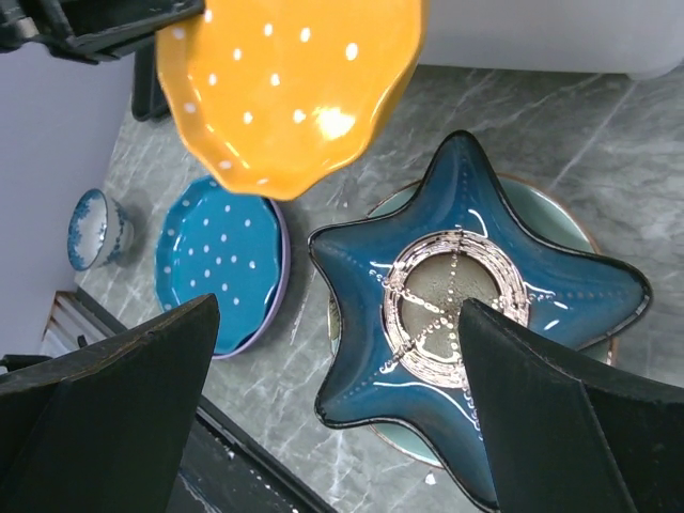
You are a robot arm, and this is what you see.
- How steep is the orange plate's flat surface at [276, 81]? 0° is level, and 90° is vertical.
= 18°
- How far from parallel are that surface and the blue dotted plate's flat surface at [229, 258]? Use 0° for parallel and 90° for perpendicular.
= 15°
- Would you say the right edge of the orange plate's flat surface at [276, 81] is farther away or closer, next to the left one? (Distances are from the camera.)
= Closer
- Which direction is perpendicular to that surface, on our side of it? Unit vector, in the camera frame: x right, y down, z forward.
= [-0.60, 0.17, -0.78]
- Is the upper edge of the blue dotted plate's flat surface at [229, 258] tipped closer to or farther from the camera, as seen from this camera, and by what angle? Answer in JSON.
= {"direction": "farther", "degrees": 7}
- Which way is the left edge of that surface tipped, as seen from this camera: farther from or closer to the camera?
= Farther
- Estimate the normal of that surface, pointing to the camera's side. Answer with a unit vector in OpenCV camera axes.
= [-0.54, -0.09, -0.83]
